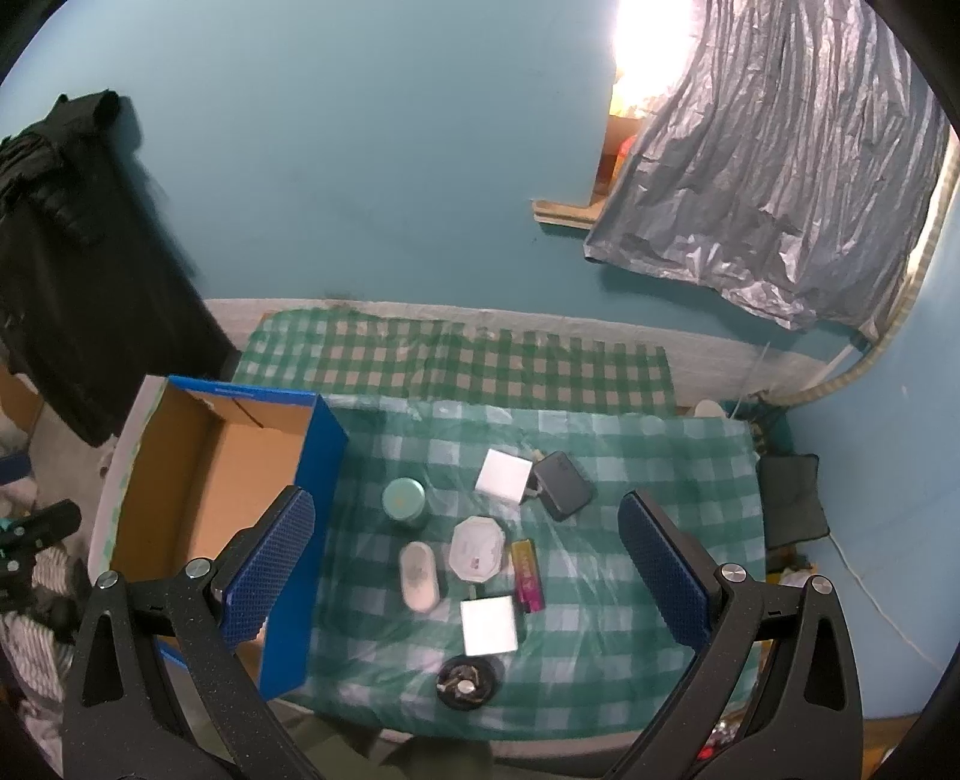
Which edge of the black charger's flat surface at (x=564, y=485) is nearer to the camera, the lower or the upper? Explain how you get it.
Normal (right, down, forward): [0.03, -0.51, -0.86]
Result: Lower

